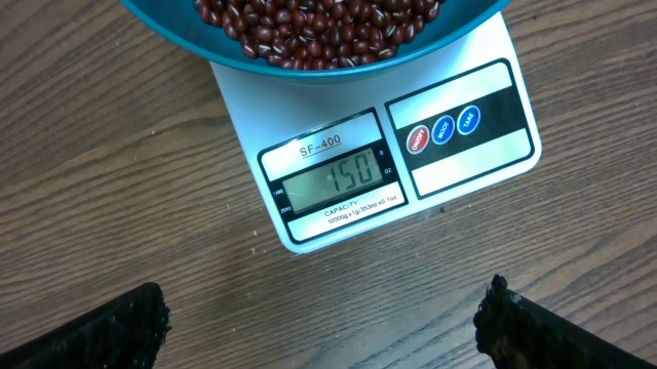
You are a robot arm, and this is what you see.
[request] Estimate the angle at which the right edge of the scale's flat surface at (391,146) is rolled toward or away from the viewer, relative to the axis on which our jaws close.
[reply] 0 degrees
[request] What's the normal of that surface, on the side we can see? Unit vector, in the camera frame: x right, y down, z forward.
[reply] (-0.01, 0.13, -0.99)
